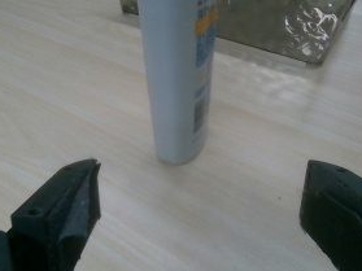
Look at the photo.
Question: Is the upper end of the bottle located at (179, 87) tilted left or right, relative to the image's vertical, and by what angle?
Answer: 0°.

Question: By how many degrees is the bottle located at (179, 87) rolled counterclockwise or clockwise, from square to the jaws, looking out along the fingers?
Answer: Counterclockwise by 2°.

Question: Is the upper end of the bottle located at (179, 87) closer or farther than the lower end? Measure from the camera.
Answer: Closer.

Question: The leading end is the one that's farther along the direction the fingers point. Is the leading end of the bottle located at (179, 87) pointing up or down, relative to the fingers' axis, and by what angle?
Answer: Down by 58°.

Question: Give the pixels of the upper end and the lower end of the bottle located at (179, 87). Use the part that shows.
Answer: (178, 0) and (179, 164)

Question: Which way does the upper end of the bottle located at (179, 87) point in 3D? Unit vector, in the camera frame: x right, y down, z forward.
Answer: (0.00, -0.70, -0.72)

